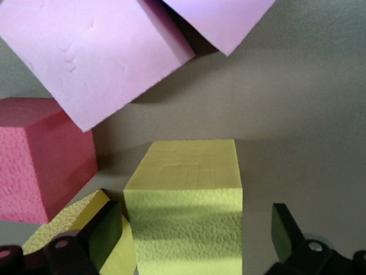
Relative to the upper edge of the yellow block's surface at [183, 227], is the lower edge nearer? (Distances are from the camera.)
No.

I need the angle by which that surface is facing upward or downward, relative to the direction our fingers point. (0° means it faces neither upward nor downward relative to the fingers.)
Down by 13°.

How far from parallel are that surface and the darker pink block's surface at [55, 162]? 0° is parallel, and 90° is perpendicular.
88°.

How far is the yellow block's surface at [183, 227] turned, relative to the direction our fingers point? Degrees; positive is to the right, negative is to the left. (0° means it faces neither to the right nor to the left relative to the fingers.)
-2

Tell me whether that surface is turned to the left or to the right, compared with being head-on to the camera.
Left.

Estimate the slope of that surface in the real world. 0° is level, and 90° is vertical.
1°.

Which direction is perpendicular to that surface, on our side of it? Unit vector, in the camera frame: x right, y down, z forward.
x=-0.14, y=0.38, z=-0.91

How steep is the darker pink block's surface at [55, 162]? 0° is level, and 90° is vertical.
88°.

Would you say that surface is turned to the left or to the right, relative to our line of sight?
Right.

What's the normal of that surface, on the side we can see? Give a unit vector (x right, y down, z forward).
x=0.98, y=0.03, z=-0.18

